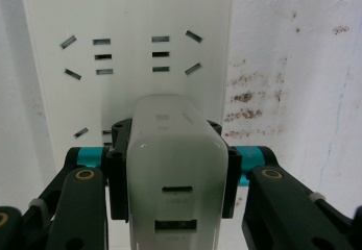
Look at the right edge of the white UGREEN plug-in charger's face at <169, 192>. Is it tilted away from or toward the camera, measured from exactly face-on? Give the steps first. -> Normal (right, down, forward): (0.19, 0.34, -0.92)
Result: Away from the camera.
